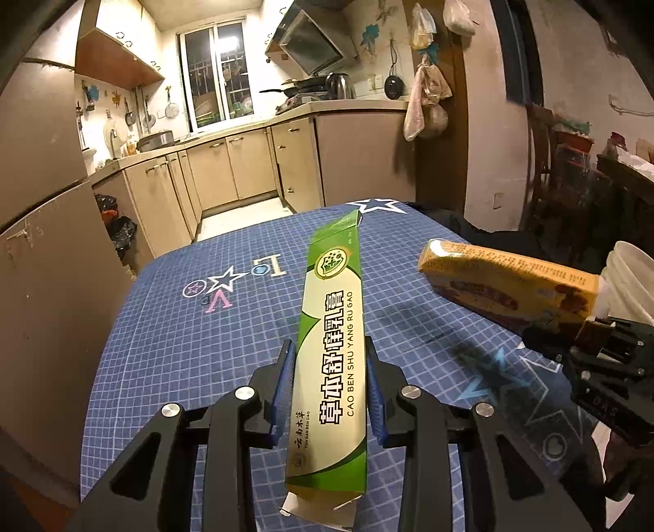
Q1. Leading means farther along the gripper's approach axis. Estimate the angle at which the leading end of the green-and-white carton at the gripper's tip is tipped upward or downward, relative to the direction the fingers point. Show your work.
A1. Ends: upper 335,210; lower 322,529
Axis, lower to upper (right, down, forward): x=0.04, y=-0.73, z=0.69
Fingers: x=-0.01, y=-0.22, z=0.98
Result: Upward by 34 degrees.

